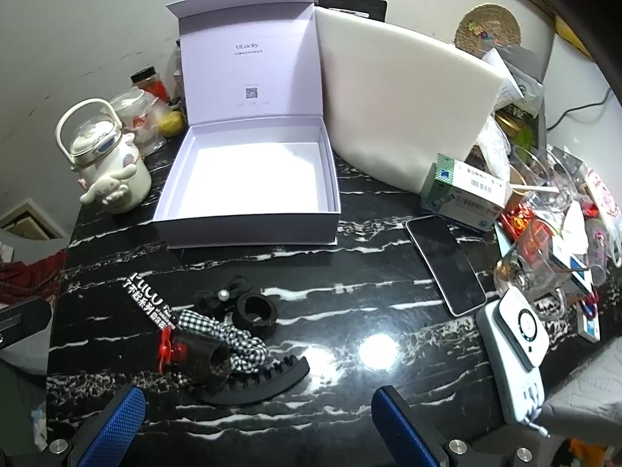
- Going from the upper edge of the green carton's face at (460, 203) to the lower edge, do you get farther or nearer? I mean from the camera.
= Farther.
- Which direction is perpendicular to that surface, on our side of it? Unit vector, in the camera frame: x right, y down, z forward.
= x=-0.23, y=0.78, z=-0.59
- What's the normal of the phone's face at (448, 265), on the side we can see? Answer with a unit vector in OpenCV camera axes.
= x=0.04, y=-0.58, z=-0.81
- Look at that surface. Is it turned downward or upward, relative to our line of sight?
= Up.
